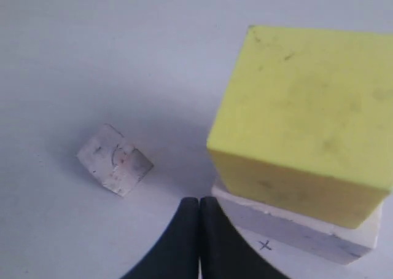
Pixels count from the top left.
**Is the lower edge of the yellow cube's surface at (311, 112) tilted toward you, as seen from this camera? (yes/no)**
yes

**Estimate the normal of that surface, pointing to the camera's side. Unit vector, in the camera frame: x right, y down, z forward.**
x=-0.26, y=-0.41, z=-0.88

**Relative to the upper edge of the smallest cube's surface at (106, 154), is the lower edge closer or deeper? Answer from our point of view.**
closer

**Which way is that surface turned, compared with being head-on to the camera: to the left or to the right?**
left

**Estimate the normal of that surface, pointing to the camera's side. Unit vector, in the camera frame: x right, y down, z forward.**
x=-0.27, y=-0.42, z=-0.87

